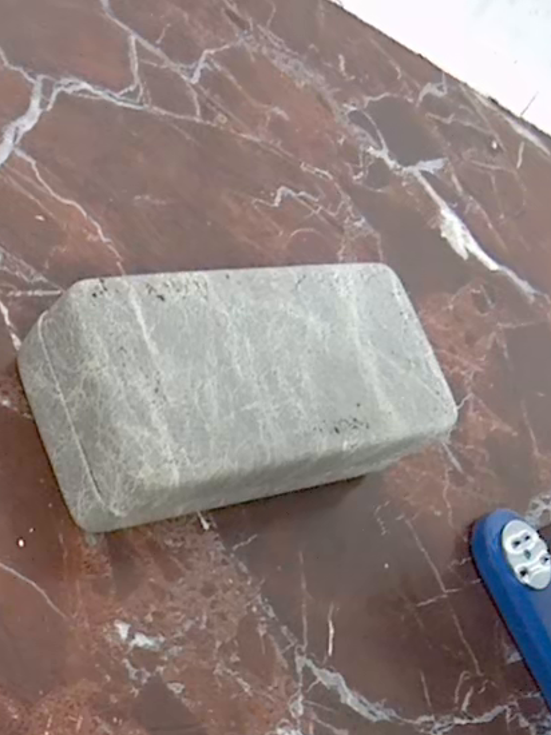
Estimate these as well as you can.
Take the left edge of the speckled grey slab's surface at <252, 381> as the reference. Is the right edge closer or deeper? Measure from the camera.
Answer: deeper
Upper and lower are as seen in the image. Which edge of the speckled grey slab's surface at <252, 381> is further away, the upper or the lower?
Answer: upper
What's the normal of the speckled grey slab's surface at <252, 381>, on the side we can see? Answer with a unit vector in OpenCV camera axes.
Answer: x=0.67, y=-0.51, z=-0.54
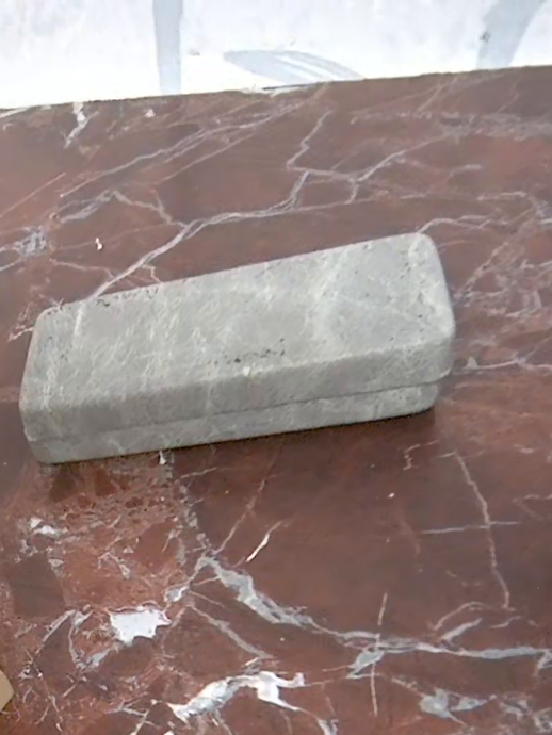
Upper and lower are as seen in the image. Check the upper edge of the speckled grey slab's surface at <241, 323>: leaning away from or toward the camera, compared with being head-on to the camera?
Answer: away
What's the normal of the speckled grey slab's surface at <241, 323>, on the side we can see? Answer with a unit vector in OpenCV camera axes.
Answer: x=-0.07, y=-0.78, z=-0.62
